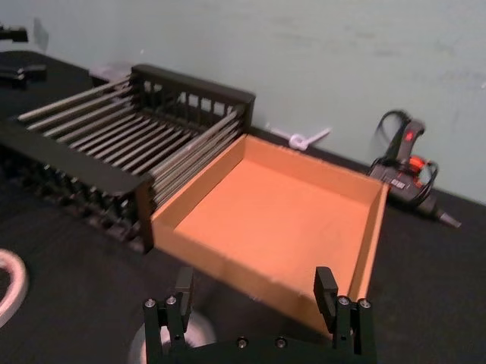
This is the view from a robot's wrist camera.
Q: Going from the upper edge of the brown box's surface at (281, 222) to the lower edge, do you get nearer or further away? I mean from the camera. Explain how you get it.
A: Normal (right, down, forward): x=0.09, y=-0.79, z=-0.61
Result: Nearer.
